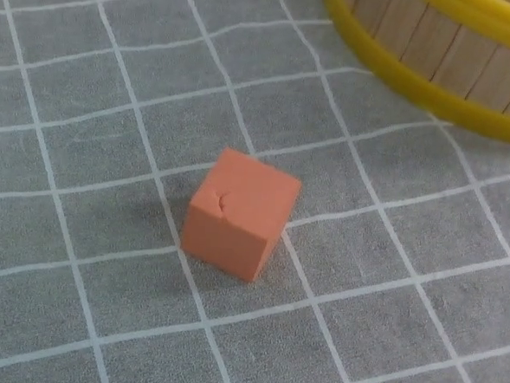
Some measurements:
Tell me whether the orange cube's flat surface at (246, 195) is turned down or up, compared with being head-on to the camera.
Up.
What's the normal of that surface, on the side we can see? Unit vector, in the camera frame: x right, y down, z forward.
x=0.17, y=-0.56, z=-0.81
